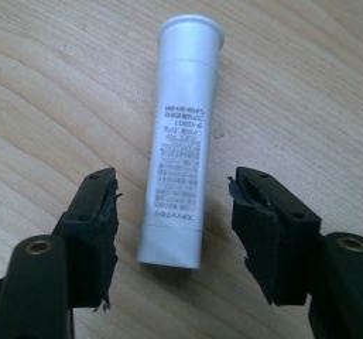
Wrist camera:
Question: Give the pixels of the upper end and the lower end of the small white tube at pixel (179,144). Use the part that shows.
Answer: (193,14) and (166,266)

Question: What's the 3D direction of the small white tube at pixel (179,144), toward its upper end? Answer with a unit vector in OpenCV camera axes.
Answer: [0.10, -0.96, 0.24]

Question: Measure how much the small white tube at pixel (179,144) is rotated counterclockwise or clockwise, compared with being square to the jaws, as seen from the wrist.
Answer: 8° clockwise

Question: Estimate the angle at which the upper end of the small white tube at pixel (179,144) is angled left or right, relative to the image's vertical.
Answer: 6° right

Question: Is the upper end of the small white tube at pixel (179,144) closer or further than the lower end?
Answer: Further

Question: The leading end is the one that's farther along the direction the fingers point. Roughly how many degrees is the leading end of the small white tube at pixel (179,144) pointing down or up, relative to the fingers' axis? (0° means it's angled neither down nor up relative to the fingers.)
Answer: 59° up

